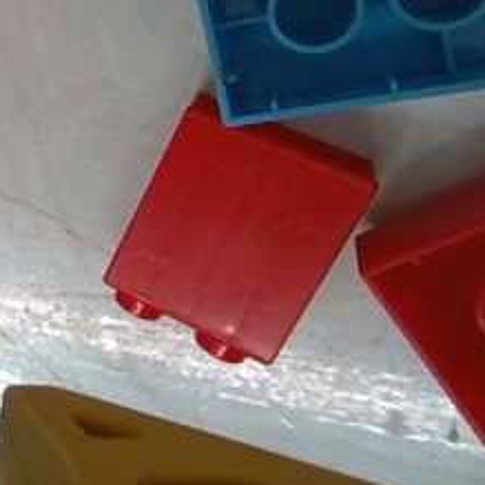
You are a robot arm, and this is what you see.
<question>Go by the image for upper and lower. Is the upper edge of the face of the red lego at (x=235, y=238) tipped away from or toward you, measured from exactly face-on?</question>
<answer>toward</answer>
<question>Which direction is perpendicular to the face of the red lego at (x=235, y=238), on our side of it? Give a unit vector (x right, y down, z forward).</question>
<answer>[-0.07, 0.32, -0.94]</answer>
